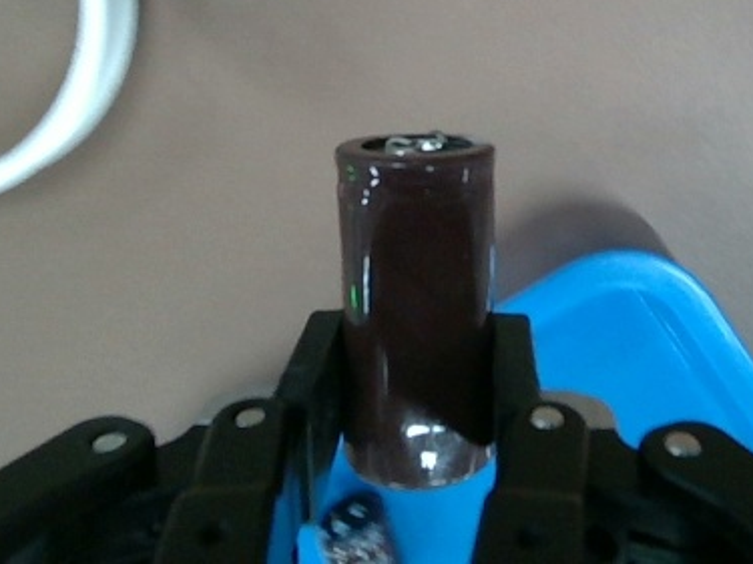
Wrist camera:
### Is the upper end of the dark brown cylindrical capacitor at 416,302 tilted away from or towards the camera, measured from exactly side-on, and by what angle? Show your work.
Ends: upper 406,136; lower 427,485
Axis, lower to upper (right, down, forward): (-0.07, -0.94, -0.32)
Result: Towards by 21 deg.

